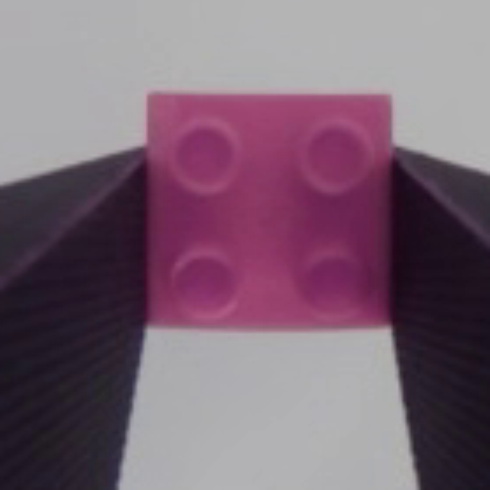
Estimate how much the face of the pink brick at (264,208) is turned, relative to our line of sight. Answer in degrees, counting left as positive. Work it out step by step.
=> Normal (right, down, forward): (-0.03, 0.21, -0.98)
Result: 0
